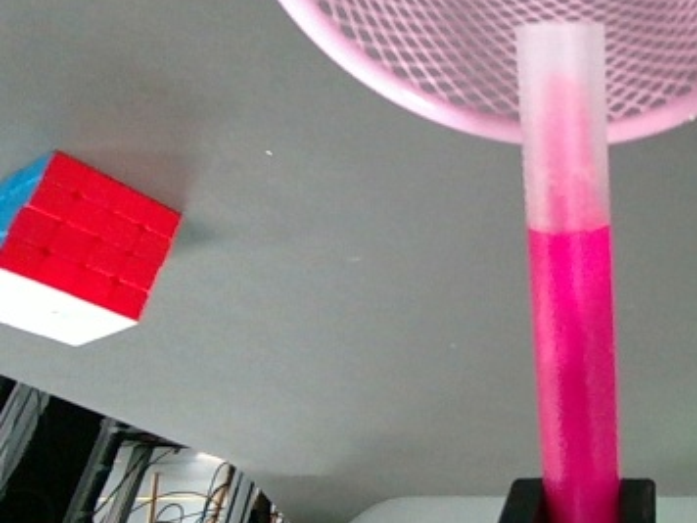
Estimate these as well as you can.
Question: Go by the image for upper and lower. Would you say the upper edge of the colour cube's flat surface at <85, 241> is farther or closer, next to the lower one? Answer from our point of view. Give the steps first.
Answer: Normal (right, down, forward): x=0.59, y=-0.23, z=-0.77
Result: Farther.

